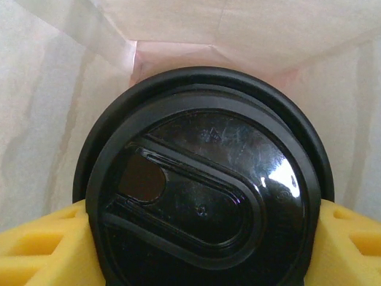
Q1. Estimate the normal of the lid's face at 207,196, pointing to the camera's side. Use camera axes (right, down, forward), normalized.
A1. (-0.04, 0.11, -0.99)

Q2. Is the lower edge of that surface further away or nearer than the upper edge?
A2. Further away

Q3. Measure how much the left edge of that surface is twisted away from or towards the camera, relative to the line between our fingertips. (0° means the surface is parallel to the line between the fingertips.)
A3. 1 degree towards

